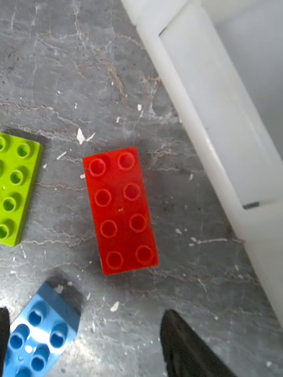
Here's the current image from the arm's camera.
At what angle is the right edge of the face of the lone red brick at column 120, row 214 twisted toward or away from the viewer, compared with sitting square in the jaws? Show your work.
Normal (right, down, forward): (0.15, -0.09, -0.98)
Line between the fingertips: (0.97, 0.00, 0.25)
Result: 5 degrees toward.
